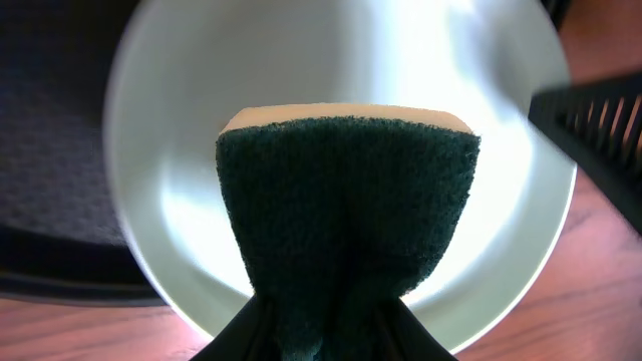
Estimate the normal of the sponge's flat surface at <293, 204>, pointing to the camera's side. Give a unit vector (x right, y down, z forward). [0.00, 0.29, -0.96]
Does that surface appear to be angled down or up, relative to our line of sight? down
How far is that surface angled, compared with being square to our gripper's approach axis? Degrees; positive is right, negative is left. 0
